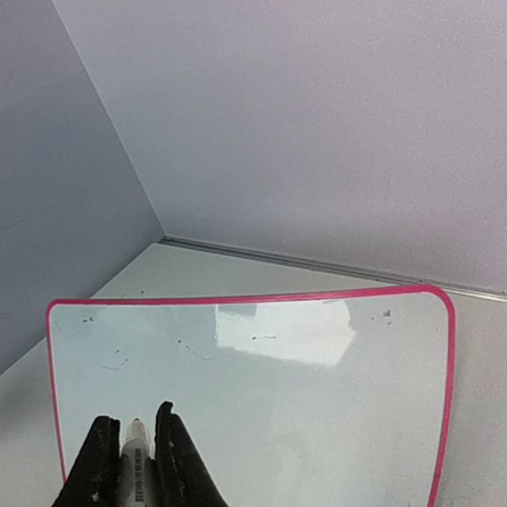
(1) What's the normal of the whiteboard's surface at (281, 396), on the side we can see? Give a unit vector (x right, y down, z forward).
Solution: (-0.34, 0.02, -0.94)
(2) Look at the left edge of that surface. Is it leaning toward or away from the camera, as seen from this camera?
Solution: away from the camera
